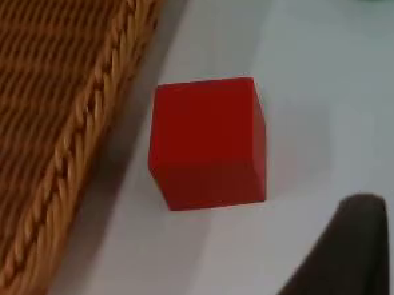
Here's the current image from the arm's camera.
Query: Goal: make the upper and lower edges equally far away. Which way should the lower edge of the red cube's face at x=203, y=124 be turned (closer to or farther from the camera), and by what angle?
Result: turn it 33° farther from the camera
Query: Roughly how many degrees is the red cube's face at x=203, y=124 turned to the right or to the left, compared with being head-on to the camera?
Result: 14° to the left
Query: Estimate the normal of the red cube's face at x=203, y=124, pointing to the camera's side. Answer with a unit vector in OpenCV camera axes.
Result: x=-0.21, y=-0.51, z=-0.83
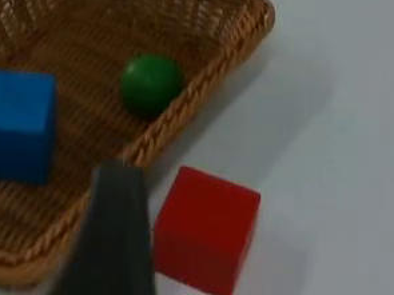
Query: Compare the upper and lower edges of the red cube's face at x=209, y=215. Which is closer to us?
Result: the lower edge
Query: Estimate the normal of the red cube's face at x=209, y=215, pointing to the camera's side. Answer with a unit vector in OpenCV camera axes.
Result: x=0.08, y=-0.65, z=-0.76
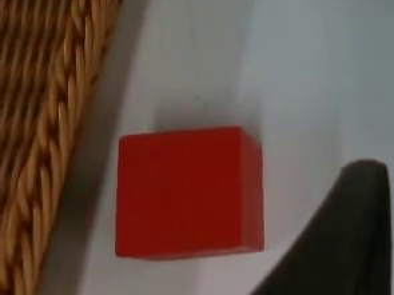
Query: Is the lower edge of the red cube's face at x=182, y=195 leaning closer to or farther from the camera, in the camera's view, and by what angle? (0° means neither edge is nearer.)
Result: 7° closer to the camera
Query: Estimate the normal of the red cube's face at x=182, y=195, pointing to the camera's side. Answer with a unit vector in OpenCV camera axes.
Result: x=-0.25, y=-0.17, z=-0.95
